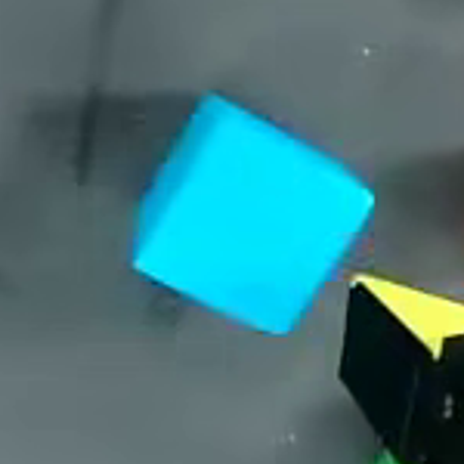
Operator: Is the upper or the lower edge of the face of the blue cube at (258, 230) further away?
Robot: Lower
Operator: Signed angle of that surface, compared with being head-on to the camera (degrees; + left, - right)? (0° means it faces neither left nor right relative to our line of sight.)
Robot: -11
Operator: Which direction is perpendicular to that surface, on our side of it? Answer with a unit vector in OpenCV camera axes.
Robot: x=0.14, y=0.34, z=-0.93
